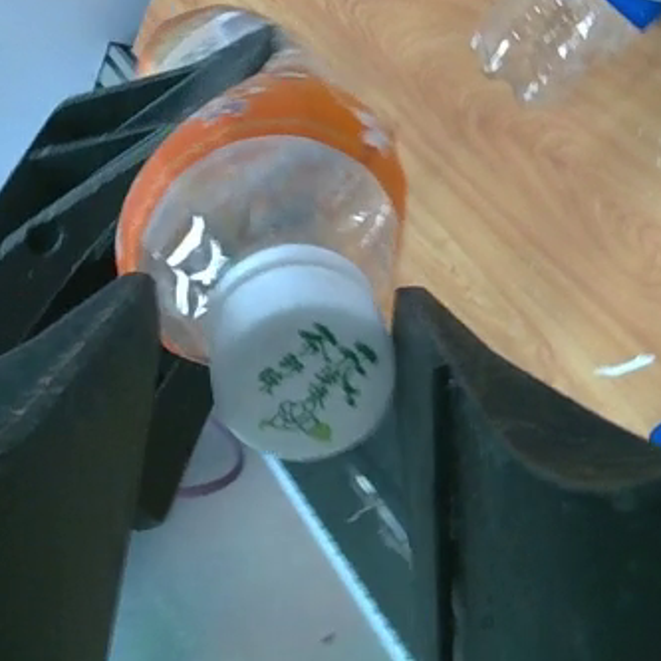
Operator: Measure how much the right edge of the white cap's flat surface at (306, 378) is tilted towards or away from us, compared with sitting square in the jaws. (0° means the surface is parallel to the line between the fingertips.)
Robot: 2 degrees towards us
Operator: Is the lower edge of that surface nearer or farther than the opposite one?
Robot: Farther
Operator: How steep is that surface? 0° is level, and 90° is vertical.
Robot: 49 degrees
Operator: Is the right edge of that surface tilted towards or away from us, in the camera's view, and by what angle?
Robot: 3 degrees towards us
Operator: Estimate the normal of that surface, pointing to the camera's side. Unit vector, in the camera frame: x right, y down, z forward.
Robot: (-0.02, 0.38, -0.92)
